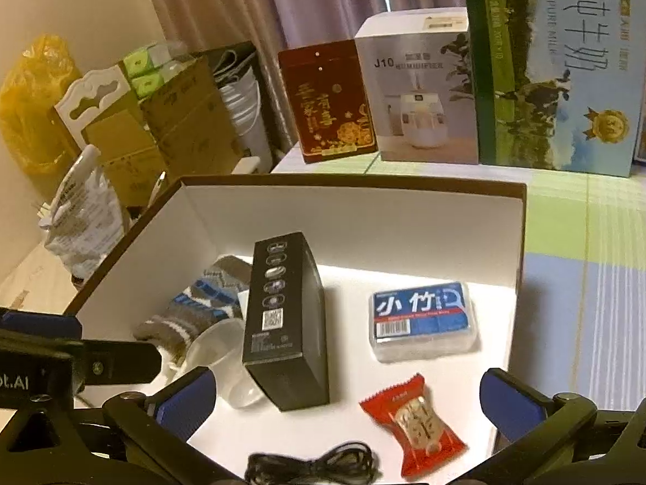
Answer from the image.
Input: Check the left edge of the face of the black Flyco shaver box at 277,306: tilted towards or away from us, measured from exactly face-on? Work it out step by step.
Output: Normal (right, down, forward): [-0.22, -0.72, -0.66]
Result: Away from us
